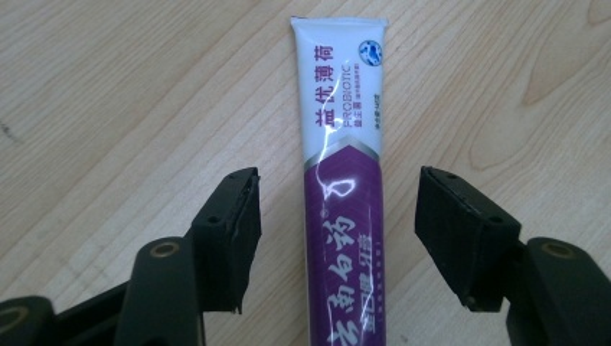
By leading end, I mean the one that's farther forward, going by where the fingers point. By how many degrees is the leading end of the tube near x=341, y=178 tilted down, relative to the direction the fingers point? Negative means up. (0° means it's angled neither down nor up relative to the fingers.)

-62

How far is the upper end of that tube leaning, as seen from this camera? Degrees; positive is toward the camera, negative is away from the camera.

-12

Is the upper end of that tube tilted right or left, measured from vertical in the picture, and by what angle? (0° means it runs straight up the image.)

2 degrees left

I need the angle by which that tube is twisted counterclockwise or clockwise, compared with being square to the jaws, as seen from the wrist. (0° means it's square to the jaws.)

0 degrees

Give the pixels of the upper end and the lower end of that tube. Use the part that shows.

x=336, y=14 and x=345, y=345

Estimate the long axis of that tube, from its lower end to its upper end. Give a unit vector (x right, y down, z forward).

[-0.01, -0.98, 0.18]

